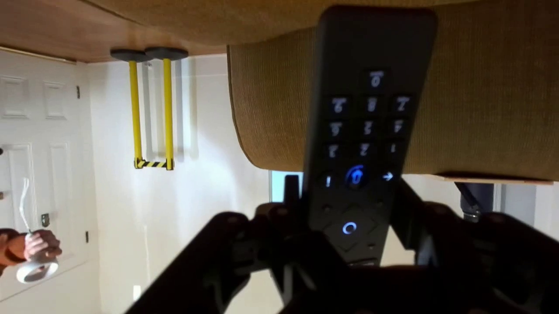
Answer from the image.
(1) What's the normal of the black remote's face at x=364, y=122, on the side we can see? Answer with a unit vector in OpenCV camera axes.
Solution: x=0.15, y=0.40, z=-0.90
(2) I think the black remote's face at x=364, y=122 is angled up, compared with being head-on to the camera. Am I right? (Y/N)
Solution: N
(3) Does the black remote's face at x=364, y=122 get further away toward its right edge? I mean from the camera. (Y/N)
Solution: Y
